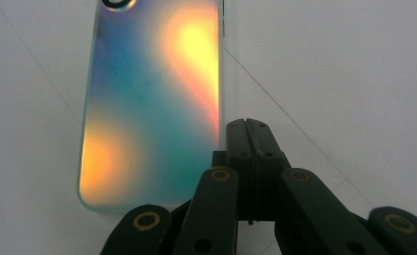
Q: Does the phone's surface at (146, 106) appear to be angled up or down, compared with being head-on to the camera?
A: Up.
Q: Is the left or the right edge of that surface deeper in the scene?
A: The left edge.
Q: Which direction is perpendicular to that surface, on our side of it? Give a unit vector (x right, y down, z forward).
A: (-0.12, -0.19, -0.98)
